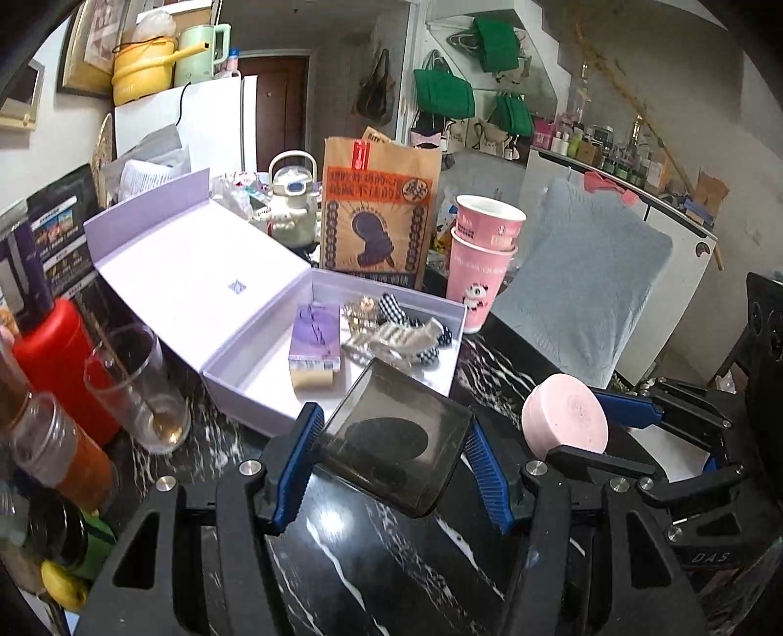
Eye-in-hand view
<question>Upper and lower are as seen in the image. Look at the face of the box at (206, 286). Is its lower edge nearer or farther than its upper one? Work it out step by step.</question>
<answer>Normal (right, down, forward): x=0.48, y=-0.60, z=-0.64
Result: Nearer</answer>
